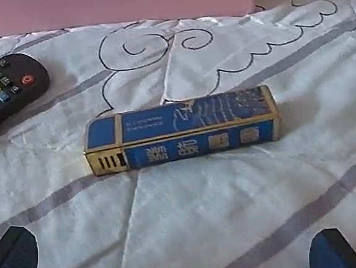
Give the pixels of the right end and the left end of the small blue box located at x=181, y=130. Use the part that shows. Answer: x=278, y=108 and x=85, y=152
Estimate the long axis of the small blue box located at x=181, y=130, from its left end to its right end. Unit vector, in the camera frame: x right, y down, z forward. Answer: [0.98, -0.22, 0.00]
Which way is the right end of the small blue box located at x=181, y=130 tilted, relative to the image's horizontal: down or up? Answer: up
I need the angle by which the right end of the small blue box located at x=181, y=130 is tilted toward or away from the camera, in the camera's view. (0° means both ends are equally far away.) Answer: away by 1°
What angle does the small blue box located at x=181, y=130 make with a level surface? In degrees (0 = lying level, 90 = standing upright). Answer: 1°
